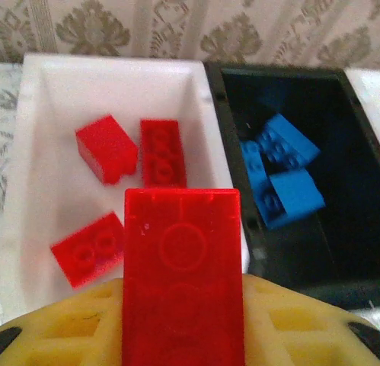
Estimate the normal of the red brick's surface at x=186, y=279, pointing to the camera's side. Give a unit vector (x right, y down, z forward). (0.08, -0.19, -0.98)
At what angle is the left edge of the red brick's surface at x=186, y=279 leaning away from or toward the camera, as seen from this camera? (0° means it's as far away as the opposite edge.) 4 degrees toward the camera
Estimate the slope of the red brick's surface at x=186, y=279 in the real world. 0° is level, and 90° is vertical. 16 degrees
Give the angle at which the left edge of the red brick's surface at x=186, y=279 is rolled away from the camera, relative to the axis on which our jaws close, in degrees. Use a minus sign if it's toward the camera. -3
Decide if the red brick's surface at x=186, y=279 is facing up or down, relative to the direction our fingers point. up
